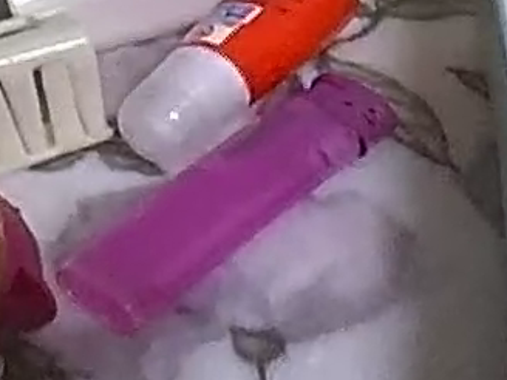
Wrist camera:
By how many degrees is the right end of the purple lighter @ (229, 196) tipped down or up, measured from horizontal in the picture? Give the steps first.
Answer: Ends: right (376, 89); left (87, 313)
Result: up by 38 deg
